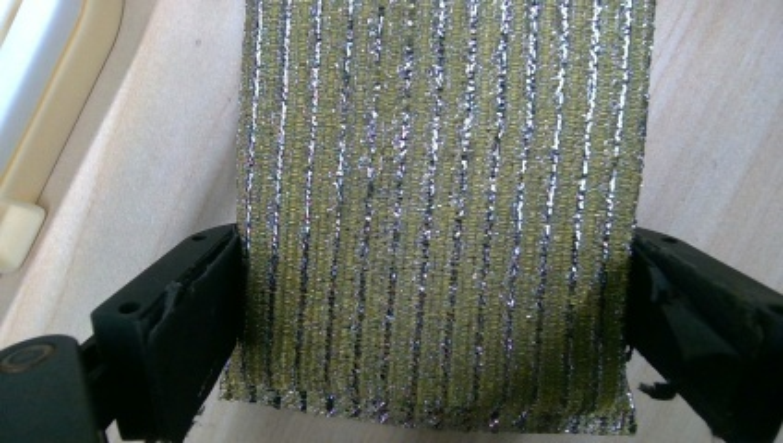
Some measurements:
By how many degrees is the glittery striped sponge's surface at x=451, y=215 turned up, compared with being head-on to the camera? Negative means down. -2
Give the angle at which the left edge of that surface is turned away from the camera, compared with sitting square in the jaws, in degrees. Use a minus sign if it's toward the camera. 2
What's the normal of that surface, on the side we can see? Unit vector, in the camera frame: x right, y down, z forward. [-0.04, 0.06, -1.00]
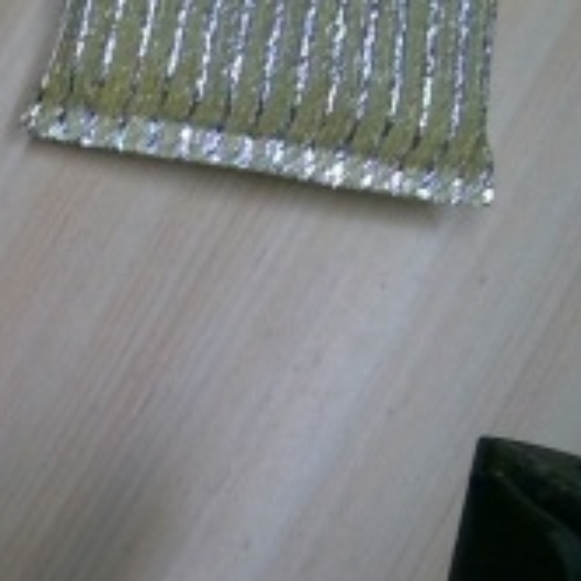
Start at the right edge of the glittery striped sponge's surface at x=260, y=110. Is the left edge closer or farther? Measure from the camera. closer
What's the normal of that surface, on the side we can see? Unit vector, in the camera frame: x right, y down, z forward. [0.32, -0.28, -0.90]
